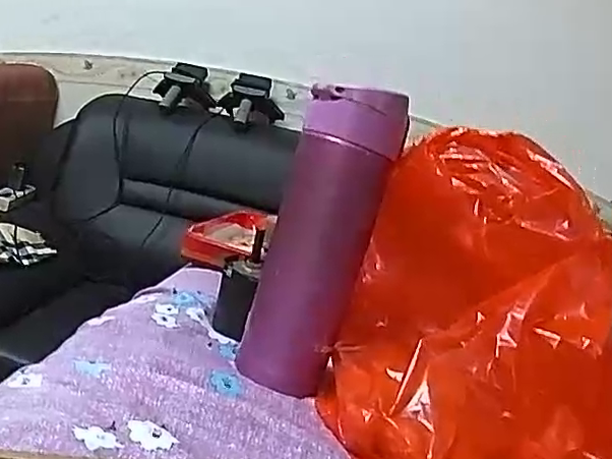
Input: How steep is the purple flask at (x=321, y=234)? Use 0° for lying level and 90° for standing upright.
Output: 80 degrees
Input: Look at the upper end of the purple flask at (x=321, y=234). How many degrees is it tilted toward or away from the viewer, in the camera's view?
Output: toward the viewer by 2 degrees
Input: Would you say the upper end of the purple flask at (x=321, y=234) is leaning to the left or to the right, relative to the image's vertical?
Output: to the right
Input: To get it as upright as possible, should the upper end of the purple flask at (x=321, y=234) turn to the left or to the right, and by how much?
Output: 0 degrees
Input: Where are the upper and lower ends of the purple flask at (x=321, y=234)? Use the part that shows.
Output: (x=363, y=80) and (x=272, y=388)
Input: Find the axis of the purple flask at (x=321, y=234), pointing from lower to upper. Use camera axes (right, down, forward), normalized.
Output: x=0.30, y=-0.95, z=-0.04
